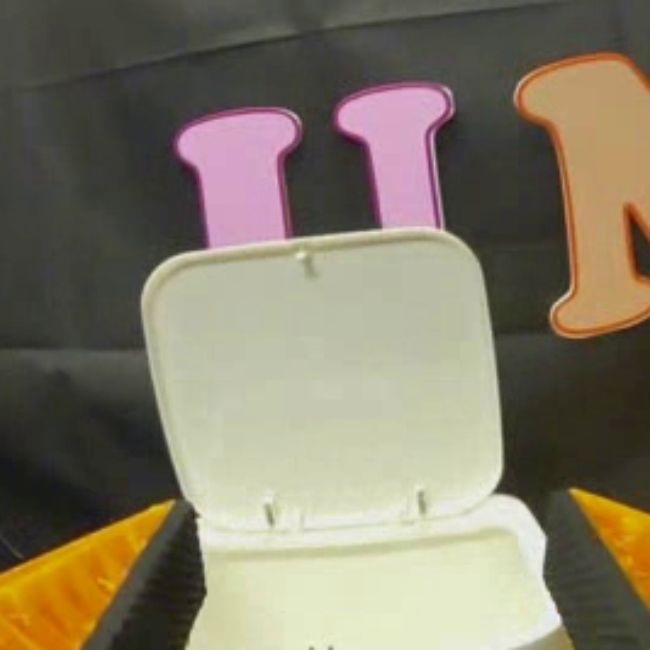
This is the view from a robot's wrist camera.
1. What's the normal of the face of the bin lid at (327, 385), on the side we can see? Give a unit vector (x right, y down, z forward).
x=-0.04, y=0.22, z=-0.98
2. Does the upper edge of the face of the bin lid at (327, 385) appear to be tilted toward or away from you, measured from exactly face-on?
toward
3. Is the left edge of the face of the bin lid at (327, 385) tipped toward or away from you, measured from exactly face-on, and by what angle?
away by 2°
